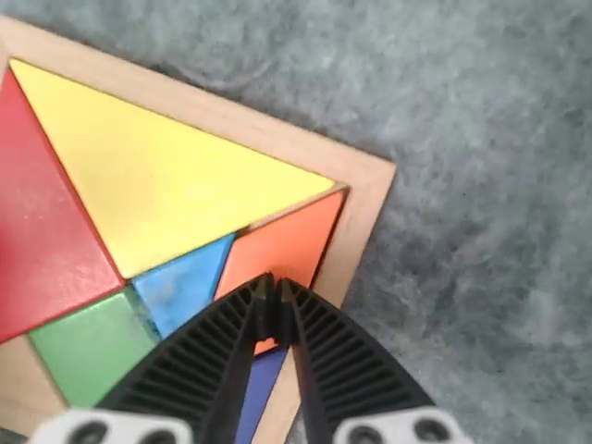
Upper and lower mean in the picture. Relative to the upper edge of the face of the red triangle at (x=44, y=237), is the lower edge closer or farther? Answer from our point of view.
Farther

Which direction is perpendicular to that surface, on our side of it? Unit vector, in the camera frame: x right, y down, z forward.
(-0.06, 0.14, -0.99)

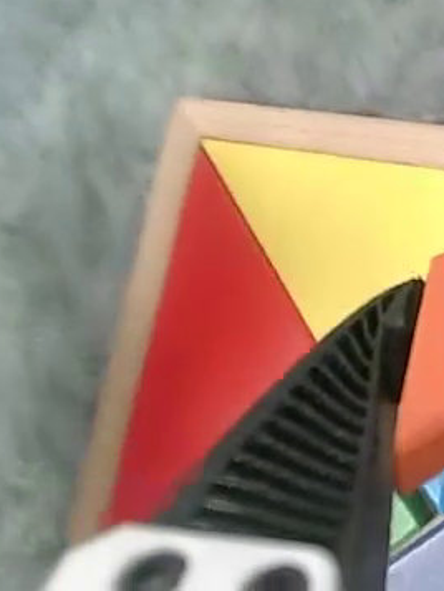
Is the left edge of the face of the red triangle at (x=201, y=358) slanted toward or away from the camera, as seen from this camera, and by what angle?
Away by 38 degrees

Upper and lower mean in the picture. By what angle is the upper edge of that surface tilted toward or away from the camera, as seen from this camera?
Away by 3 degrees

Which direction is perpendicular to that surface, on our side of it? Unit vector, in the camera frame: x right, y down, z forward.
(-0.59, -0.10, -0.80)

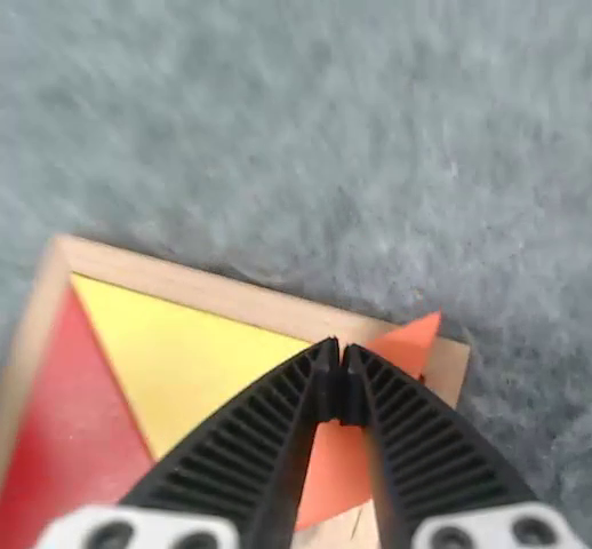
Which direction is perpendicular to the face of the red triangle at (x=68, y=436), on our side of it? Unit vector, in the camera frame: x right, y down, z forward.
(-0.28, -0.11, -0.95)

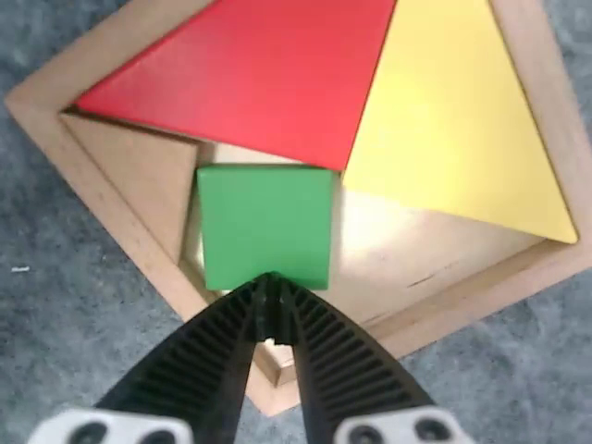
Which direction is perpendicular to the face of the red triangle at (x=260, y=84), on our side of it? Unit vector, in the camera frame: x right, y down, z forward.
(0.00, 0.33, -0.94)

